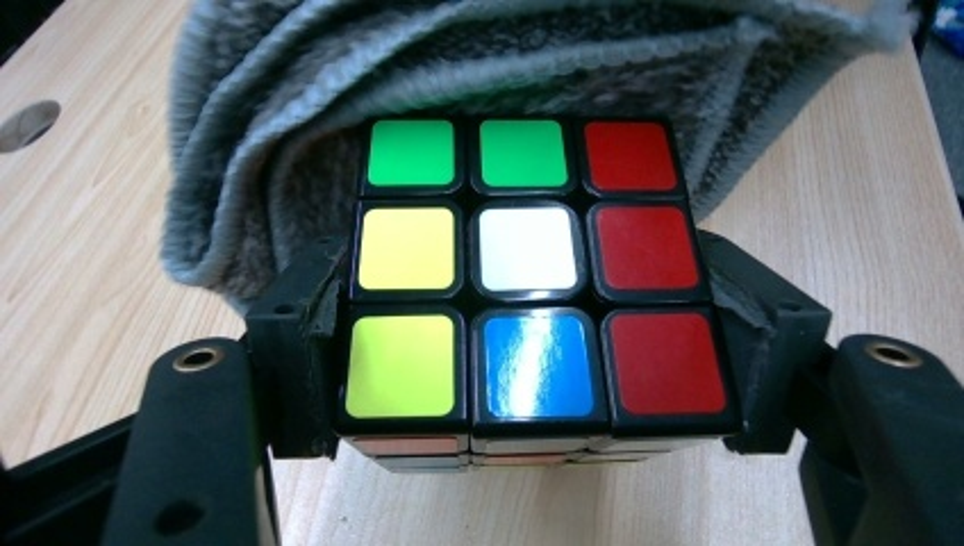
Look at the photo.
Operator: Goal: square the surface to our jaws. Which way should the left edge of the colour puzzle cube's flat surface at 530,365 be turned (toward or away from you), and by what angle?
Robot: 0 degrees.
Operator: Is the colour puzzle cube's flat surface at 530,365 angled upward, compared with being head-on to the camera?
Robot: Yep.
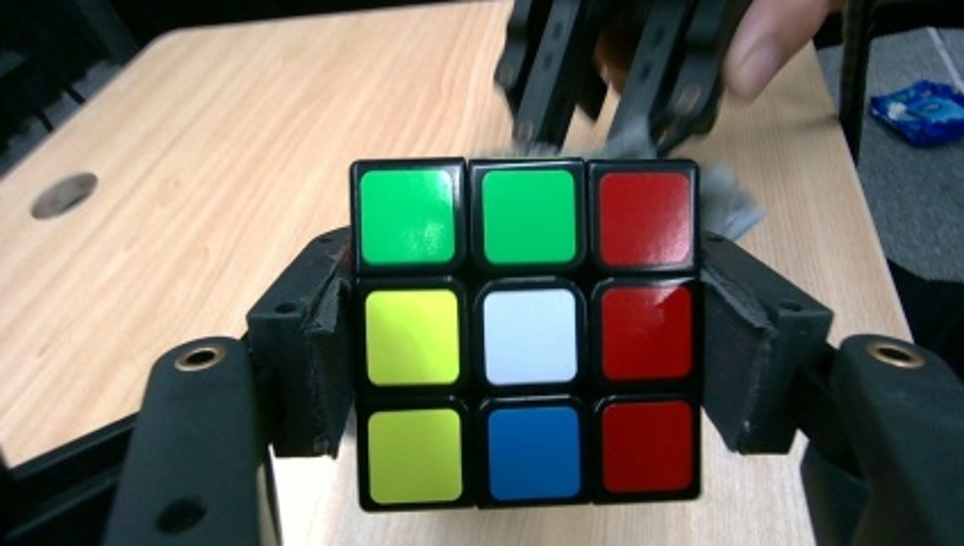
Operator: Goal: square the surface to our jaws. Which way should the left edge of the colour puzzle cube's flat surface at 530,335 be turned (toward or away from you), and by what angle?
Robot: Turn it away from me by 1 degree.
